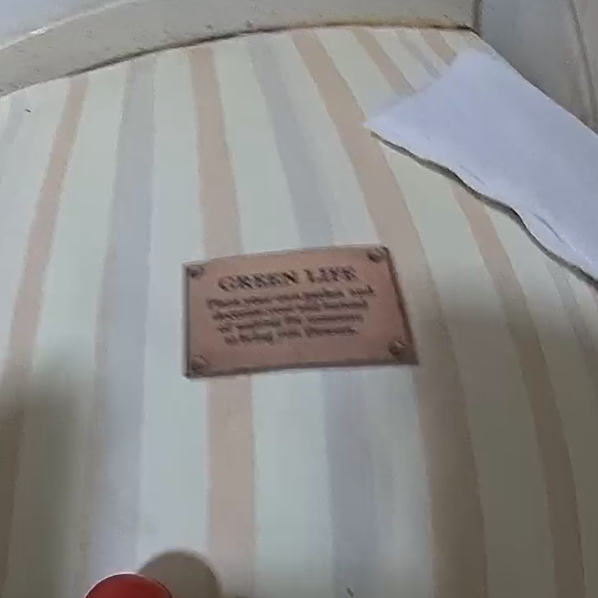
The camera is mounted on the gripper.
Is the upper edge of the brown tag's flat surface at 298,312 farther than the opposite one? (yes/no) yes
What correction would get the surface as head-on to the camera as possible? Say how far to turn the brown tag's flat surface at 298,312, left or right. turn it right by 4 degrees
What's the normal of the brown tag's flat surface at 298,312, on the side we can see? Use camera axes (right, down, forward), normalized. [-0.05, -0.60, -0.80]
